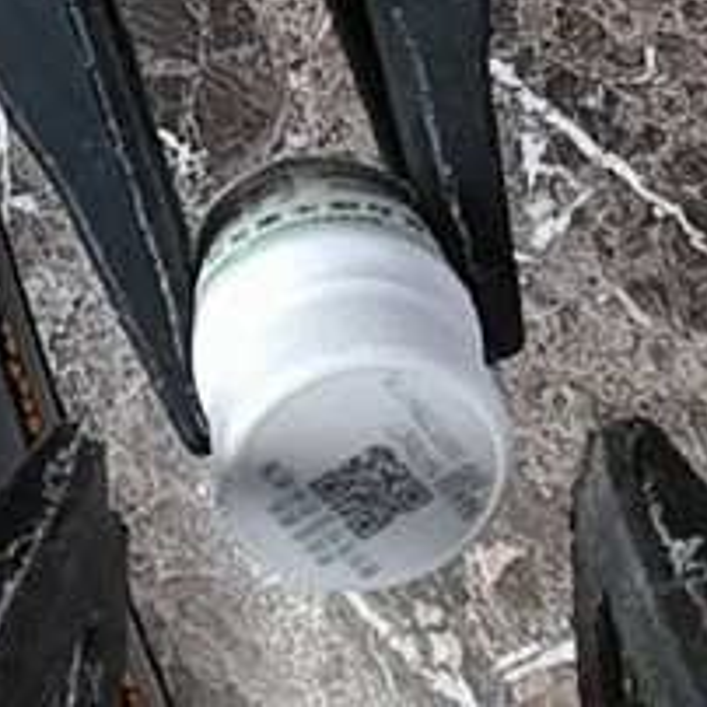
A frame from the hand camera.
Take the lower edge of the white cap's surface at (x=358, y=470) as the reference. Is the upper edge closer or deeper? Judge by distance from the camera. closer
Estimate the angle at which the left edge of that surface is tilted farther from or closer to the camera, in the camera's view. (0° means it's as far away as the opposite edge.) closer by 7°
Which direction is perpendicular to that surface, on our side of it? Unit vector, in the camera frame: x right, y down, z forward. (0.10, 0.50, -0.86)
